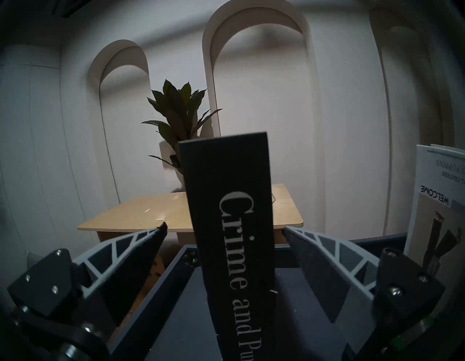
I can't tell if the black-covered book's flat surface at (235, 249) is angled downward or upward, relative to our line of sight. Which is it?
Down.
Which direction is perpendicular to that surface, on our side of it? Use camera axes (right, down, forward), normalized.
(0.04, 0.21, -0.98)
